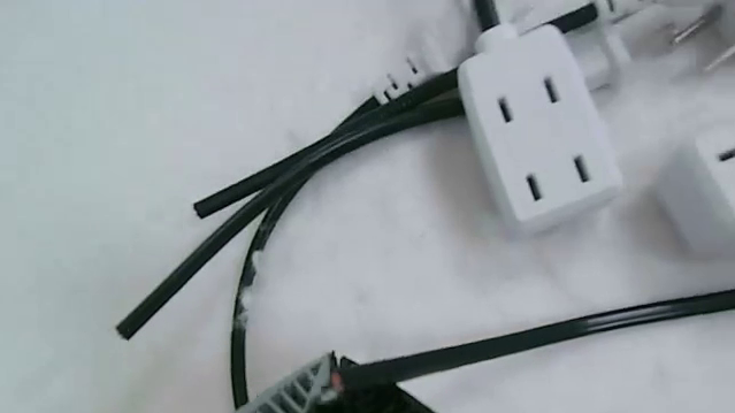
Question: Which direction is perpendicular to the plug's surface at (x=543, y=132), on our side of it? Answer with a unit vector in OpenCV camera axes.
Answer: (-0.19, -0.31, -0.93)

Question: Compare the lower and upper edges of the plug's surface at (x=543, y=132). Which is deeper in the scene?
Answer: upper

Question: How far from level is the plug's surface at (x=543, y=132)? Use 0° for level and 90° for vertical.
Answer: 3°

